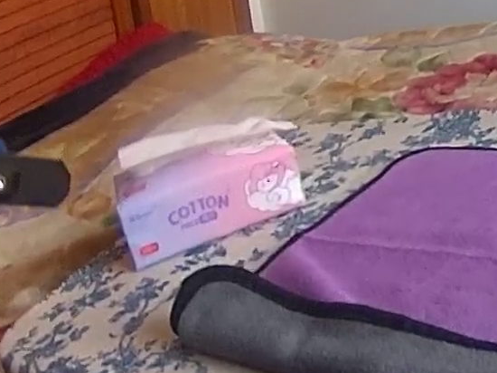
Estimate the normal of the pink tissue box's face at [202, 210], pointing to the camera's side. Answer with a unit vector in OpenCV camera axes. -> (0.21, 0.28, -0.94)
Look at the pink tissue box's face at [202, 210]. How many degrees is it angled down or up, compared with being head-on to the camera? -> 18° down
